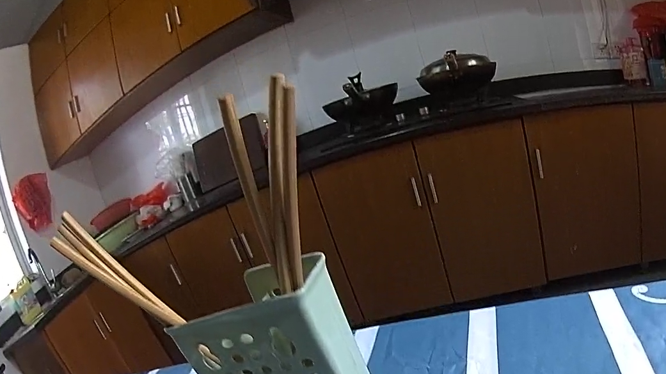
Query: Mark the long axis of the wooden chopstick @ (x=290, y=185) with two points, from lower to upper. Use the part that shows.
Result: (x=298, y=289) and (x=290, y=83)
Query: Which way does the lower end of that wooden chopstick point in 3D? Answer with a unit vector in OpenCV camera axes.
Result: (0.01, 0.91, 0.42)
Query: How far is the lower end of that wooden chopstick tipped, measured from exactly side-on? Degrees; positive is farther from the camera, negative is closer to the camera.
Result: 26
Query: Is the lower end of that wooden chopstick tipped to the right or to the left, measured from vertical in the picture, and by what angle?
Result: Right by 2 deg
